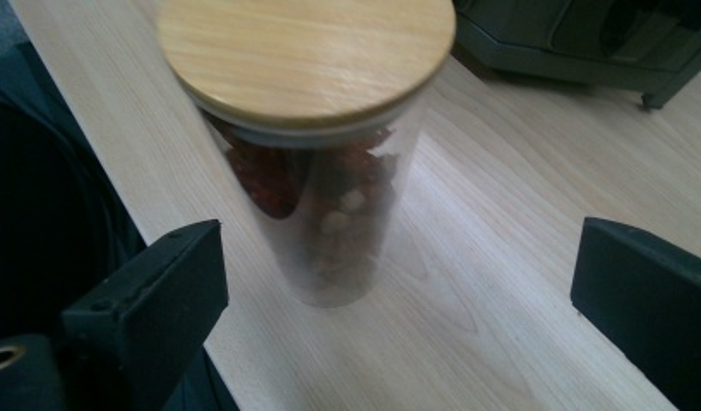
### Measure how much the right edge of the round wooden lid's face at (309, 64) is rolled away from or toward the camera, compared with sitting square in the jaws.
2 degrees away from the camera

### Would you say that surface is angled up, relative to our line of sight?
yes

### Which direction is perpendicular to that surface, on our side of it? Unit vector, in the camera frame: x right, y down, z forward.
[0.01, -0.45, -0.89]

